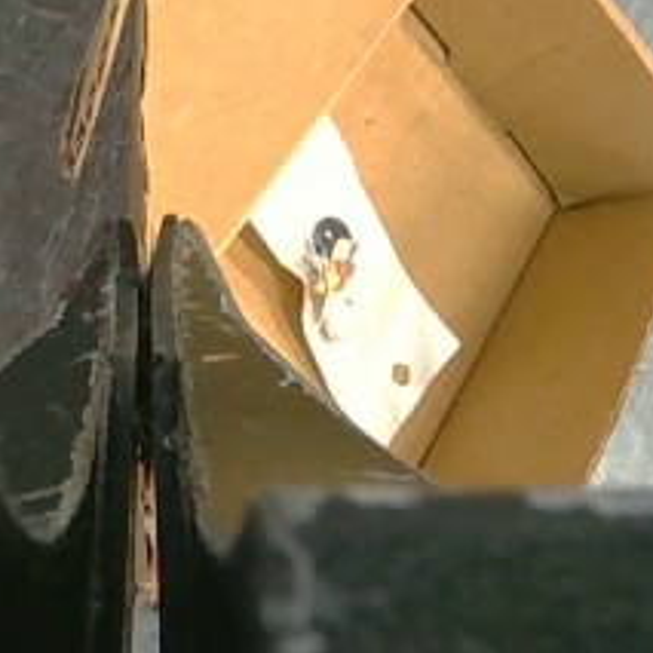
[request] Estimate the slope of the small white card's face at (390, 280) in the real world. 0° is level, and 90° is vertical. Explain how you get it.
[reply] Normal (right, down, forward): (0.69, -0.13, -0.71)
Up: (0.62, -0.09, -0.78)
Result: 6 deg.
